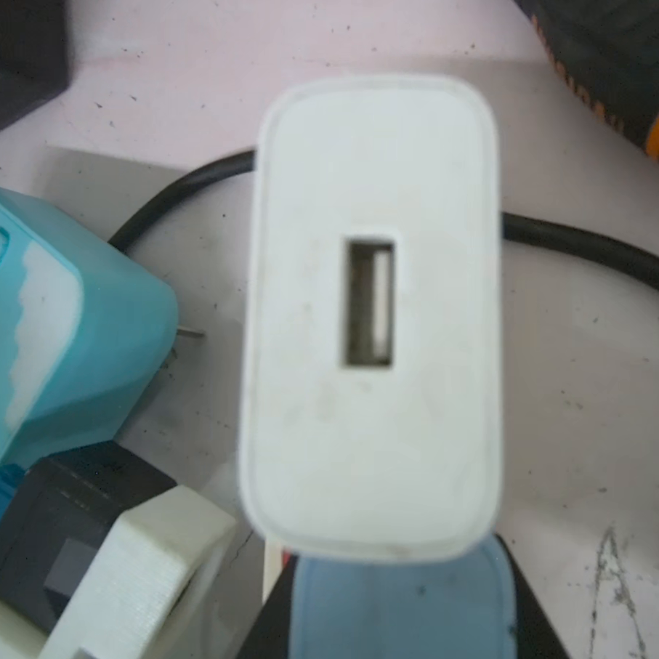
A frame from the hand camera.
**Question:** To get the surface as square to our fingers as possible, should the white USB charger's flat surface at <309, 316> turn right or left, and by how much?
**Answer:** turn it right by 5 deg

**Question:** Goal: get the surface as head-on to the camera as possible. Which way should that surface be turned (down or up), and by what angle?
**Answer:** turn it down by 8 deg

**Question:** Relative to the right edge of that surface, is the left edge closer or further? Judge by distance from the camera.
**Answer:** further

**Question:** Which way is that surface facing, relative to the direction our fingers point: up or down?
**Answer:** up

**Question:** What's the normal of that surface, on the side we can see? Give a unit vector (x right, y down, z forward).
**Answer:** x=-0.20, y=-0.11, z=-0.97

